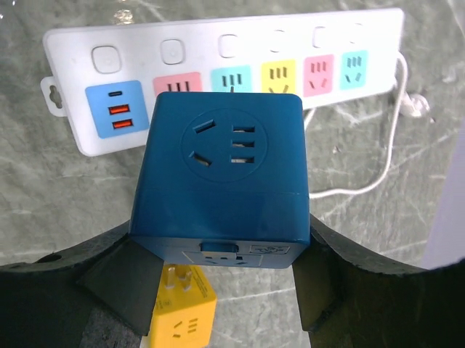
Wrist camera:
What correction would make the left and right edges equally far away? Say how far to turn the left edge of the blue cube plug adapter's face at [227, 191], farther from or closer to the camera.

Turn it 2° closer to the camera

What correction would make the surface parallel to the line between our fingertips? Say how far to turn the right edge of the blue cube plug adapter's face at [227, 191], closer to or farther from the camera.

Turn it 1° closer to the camera

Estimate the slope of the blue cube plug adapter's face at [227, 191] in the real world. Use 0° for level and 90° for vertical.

56°

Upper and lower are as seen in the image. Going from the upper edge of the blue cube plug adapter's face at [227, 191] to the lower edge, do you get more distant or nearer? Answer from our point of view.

Nearer

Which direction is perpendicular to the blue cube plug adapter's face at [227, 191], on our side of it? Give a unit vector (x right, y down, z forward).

(-0.01, -0.44, -0.90)

